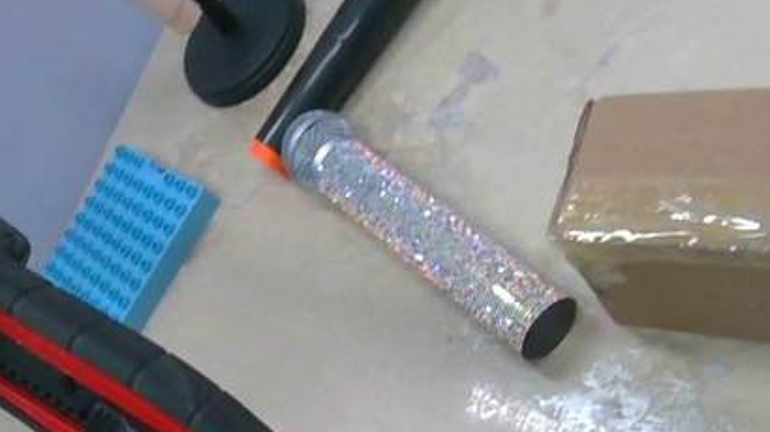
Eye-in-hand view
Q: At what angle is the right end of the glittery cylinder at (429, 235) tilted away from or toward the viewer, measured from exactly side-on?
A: toward the viewer by 41°
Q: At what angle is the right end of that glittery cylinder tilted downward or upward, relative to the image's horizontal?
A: downward by 37°
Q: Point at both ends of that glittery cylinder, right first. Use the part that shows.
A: (564, 337) and (288, 130)
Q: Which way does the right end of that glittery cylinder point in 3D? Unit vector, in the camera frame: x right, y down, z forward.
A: (0.60, 0.44, -0.67)
